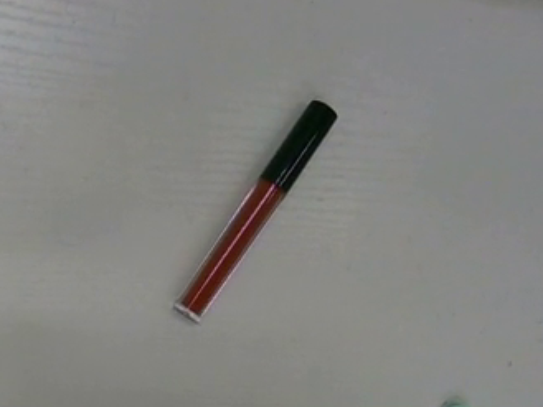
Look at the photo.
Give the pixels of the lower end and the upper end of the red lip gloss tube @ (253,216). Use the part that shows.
(185,316) and (328,106)
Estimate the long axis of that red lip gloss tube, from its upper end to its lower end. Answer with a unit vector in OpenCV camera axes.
x=-0.55, y=0.82, z=-0.15
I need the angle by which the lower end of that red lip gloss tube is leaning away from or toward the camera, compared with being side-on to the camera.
7 degrees toward
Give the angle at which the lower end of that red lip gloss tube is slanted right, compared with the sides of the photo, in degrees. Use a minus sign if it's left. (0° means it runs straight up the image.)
-34
